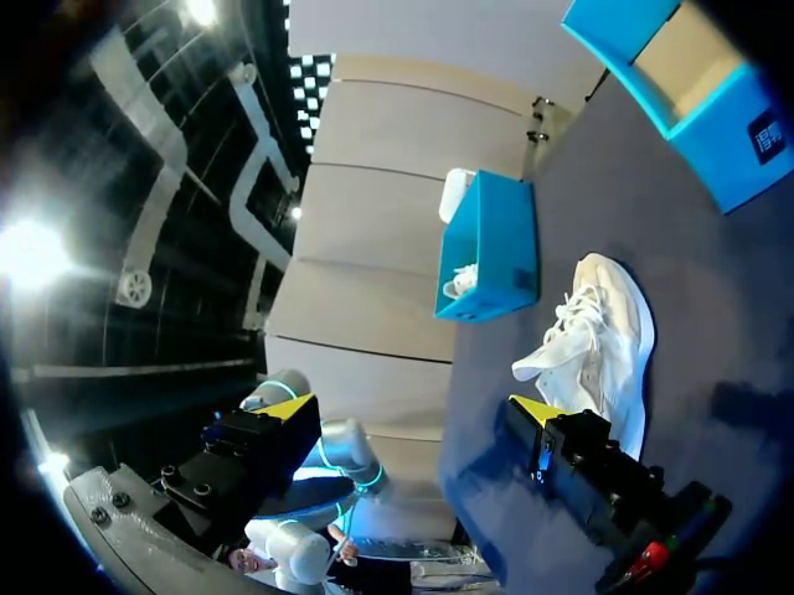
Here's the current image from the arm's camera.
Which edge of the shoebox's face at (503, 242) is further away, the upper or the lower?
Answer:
The upper edge
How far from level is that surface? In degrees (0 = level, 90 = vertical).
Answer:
90 degrees
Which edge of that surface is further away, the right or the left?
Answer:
The right edge
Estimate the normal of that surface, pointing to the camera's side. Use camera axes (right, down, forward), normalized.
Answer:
[0.08, -0.22, -0.97]
